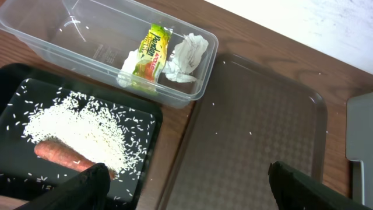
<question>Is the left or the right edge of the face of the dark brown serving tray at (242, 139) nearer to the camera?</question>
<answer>Left.</answer>
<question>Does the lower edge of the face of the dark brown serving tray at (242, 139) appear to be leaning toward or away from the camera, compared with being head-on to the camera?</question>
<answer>Toward.</answer>
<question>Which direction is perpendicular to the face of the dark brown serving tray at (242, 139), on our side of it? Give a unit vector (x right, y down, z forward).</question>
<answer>x=0.20, y=-0.29, z=-0.94</answer>
